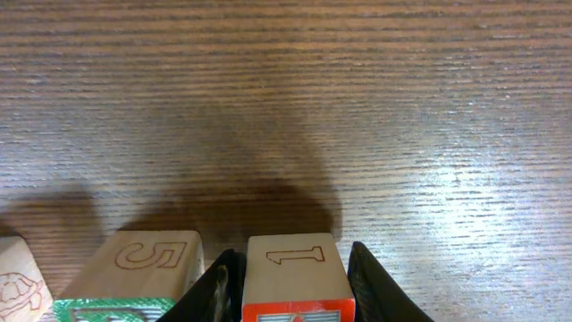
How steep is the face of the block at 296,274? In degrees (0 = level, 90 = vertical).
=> 89°.
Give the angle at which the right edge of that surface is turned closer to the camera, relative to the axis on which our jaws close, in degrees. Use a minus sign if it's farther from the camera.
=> 0
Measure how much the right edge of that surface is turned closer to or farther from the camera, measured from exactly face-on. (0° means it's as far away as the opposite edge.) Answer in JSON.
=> {"direction": "farther", "degrees": 2}
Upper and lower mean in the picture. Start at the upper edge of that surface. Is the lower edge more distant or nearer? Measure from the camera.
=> Nearer.
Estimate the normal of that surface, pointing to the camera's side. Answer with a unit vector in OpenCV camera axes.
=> [0.00, -0.95, -0.31]
